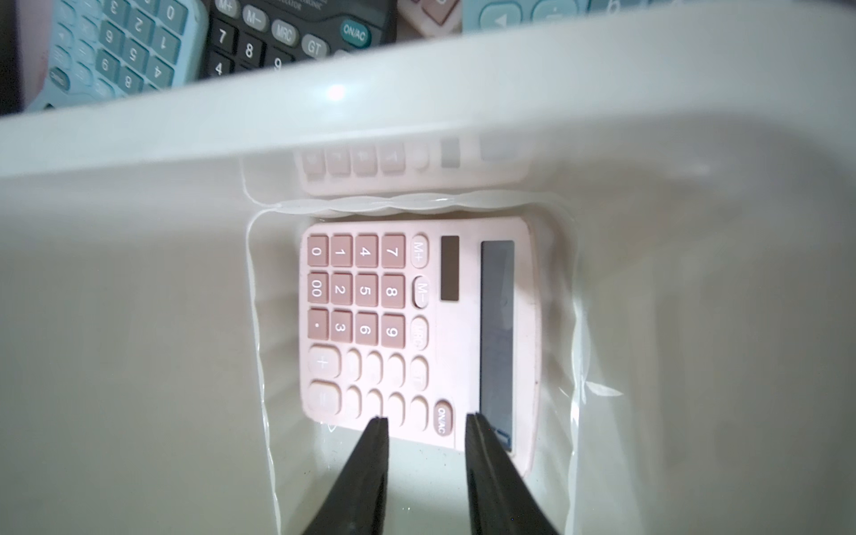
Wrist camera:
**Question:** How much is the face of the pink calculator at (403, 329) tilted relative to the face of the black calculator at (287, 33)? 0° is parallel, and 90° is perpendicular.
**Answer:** 9 degrees

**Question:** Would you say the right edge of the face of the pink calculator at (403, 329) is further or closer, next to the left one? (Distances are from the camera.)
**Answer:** closer

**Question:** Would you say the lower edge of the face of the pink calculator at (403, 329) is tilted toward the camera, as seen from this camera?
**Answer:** nope

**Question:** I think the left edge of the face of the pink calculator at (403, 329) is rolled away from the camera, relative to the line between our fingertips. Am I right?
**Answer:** yep

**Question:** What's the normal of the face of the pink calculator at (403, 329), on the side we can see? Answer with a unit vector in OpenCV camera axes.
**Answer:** [-0.28, 0.13, -0.95]

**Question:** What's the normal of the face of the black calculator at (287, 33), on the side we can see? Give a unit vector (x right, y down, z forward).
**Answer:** [-0.28, 0.28, -0.92]

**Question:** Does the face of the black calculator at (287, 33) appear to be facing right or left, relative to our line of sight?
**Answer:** left

